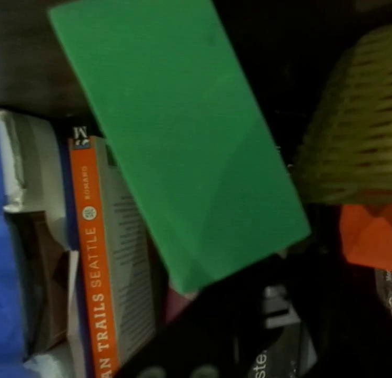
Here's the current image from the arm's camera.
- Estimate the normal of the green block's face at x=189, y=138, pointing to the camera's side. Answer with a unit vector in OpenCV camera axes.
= [-0.03, 0.03, -1.00]
